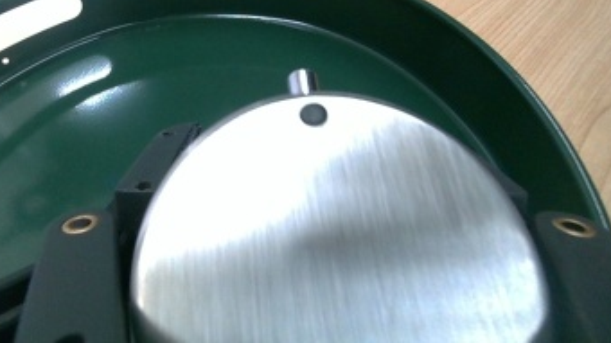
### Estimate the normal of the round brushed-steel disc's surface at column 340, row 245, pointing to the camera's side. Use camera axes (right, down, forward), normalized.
(0.03, -0.46, -0.89)

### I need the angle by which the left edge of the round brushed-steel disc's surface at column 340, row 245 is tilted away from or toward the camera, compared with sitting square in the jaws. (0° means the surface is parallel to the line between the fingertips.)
3° away.

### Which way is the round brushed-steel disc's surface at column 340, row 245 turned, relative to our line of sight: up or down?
Up.

